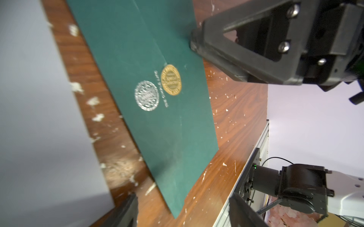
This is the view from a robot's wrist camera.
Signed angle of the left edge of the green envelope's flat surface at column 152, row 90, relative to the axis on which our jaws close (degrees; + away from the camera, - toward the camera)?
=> -48
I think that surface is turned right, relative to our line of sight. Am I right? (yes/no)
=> Yes.
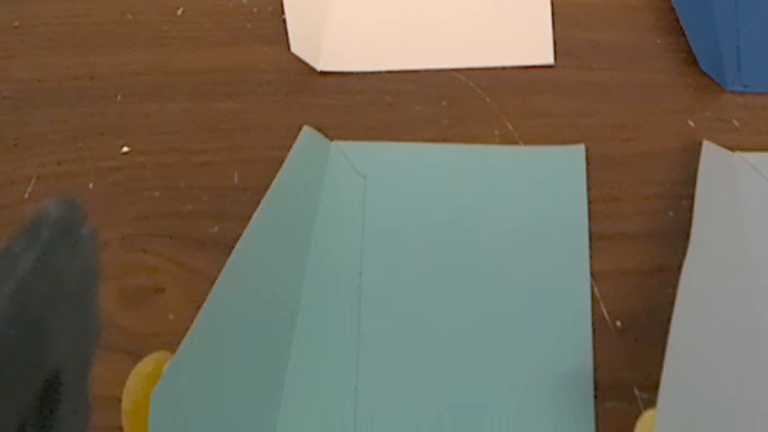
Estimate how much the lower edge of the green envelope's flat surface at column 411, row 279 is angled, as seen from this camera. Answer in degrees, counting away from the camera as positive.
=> -26
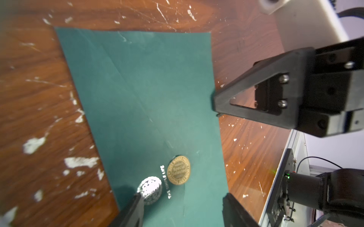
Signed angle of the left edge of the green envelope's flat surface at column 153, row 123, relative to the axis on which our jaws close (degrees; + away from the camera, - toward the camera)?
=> -37
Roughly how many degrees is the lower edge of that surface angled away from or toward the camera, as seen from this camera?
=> 2 degrees toward the camera.
